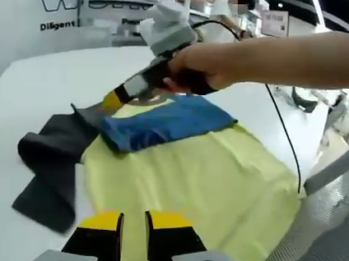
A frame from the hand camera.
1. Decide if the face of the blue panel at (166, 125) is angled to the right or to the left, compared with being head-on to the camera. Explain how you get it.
Normal (right, down, forward): (0.18, -0.82, -0.55)
Result: right
